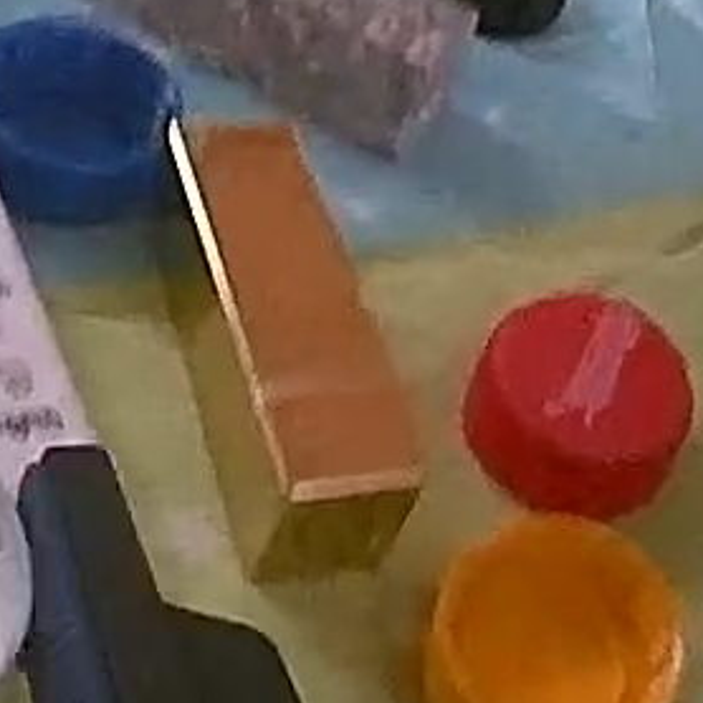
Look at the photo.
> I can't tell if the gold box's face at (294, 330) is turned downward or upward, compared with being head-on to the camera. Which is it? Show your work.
Normal (right, down, forward): (0.25, -0.62, -0.74)
Result: up
